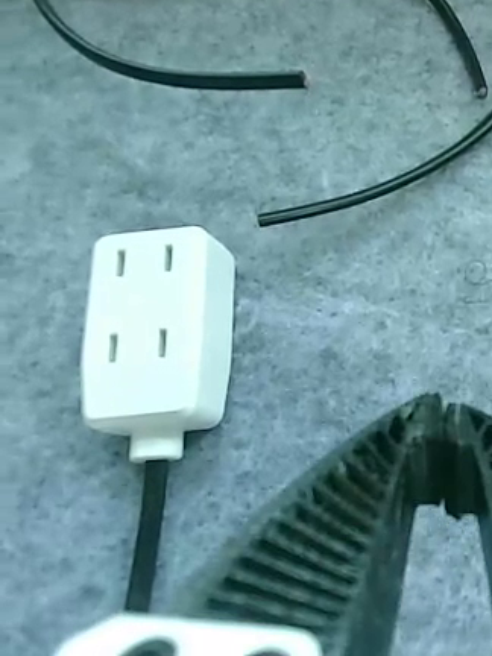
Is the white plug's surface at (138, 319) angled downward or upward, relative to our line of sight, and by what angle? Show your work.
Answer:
Normal (right, down, forward): (-0.36, -0.28, -0.89)
Result: upward by 19°
